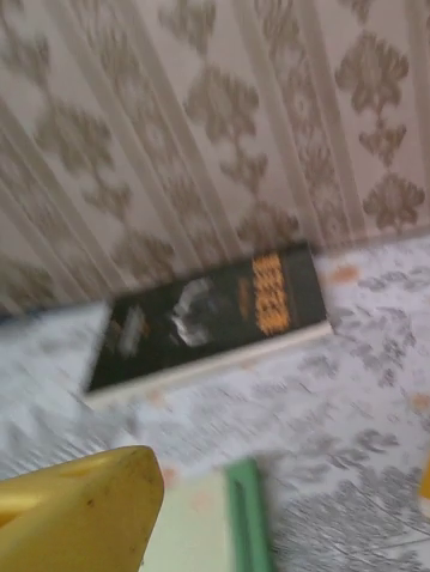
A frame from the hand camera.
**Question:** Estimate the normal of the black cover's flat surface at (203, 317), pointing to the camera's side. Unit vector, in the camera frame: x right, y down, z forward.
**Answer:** x=-0.37, y=-0.75, z=-0.54

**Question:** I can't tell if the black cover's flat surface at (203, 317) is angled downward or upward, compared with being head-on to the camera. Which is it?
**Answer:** Upward

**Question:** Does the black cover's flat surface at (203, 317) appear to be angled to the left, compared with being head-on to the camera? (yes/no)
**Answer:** Yes

